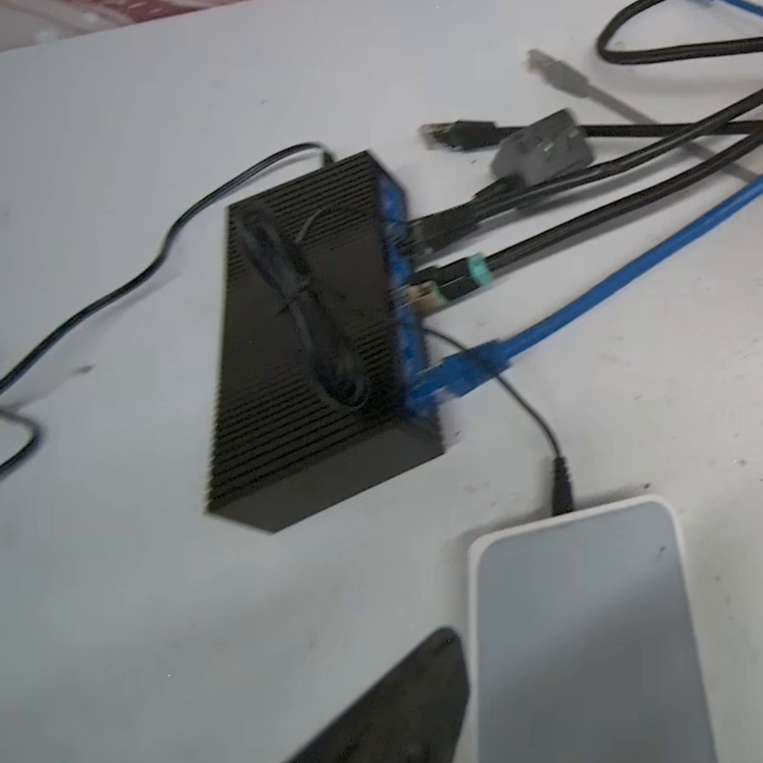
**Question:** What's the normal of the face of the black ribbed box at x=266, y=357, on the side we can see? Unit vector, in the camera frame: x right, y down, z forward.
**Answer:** (-0.38, -0.51, -0.77)

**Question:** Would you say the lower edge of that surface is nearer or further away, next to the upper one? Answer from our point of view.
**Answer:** nearer

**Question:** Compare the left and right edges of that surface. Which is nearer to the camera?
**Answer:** right

